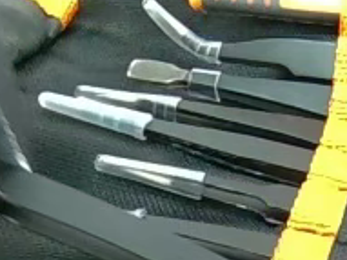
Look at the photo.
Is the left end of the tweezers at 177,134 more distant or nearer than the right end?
more distant

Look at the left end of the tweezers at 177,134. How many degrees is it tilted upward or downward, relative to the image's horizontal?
up by 15 deg

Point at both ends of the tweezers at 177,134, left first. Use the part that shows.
38,98 and 309,169

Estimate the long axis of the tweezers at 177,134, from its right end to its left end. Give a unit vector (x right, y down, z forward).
(-0.91, -0.22, 0.36)

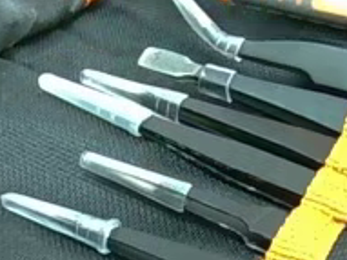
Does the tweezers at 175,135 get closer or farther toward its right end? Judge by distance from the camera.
closer

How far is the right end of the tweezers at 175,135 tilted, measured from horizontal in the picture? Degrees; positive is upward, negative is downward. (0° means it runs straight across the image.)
-23

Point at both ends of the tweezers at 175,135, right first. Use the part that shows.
306,191 and 39,78

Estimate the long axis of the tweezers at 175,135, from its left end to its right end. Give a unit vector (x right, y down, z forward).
(0.85, 0.34, -0.39)

